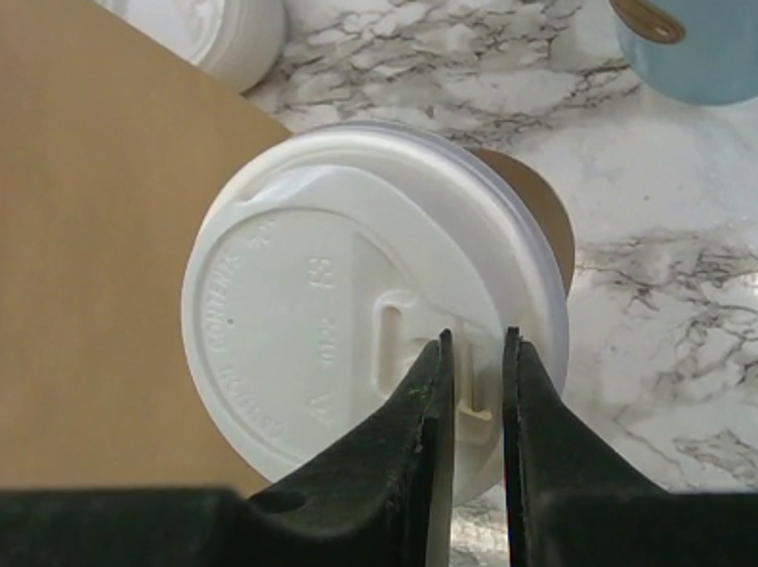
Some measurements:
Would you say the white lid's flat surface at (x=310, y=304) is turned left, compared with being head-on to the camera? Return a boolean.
True
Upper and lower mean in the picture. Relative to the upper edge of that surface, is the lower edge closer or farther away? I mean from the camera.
Farther away
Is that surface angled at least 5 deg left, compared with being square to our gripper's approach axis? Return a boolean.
True
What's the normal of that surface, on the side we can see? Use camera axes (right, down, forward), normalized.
x=-0.45, y=0.32, z=-0.83
